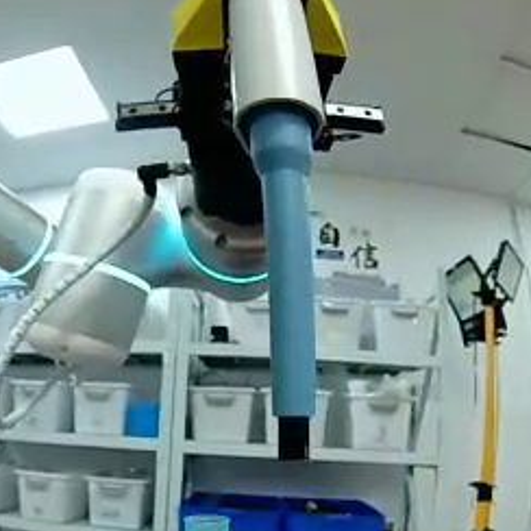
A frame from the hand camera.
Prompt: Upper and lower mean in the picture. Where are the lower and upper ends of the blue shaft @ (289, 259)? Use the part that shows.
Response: (295, 416) and (277, 105)

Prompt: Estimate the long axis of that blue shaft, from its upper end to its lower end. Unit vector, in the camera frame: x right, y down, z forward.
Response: x=0.03, y=0.93, z=-0.36

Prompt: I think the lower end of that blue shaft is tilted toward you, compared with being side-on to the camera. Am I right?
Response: yes

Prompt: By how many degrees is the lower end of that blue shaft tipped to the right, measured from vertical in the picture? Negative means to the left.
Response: 3

